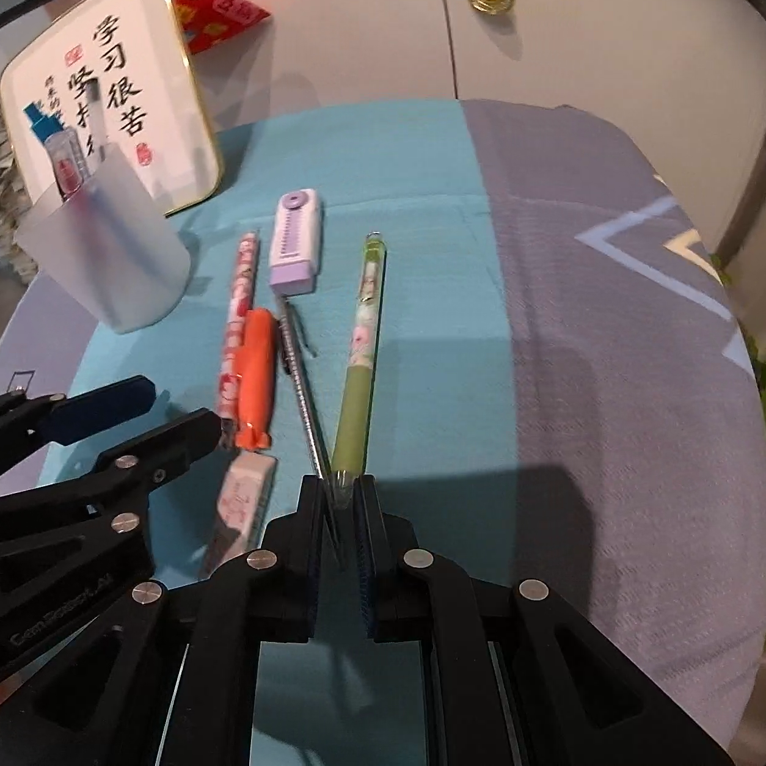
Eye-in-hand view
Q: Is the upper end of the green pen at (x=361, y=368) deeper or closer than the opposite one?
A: deeper
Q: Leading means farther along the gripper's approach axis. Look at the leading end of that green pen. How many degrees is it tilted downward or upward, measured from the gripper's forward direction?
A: upward by 51 deg
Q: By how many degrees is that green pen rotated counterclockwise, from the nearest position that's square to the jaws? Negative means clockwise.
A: -10
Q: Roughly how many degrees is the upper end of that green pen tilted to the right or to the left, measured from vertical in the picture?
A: to the right by 7 deg
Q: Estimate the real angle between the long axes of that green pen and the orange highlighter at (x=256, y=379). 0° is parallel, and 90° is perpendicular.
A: 12 deg
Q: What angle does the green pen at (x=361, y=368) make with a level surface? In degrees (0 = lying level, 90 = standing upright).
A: 1 deg
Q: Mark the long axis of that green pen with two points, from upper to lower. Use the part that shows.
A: (x=377, y=232) and (x=342, y=505)
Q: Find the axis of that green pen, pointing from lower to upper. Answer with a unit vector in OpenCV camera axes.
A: x=0.09, y=-0.90, z=0.43
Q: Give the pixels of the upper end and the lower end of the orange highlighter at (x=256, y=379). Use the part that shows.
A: (x=260, y=308) and (x=253, y=450)
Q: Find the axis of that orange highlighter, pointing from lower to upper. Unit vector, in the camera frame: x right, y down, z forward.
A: x=-0.11, y=-0.89, z=0.45
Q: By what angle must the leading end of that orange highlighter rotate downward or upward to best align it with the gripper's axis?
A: turn it downward by 49 deg
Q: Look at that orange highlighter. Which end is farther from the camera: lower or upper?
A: the upper end
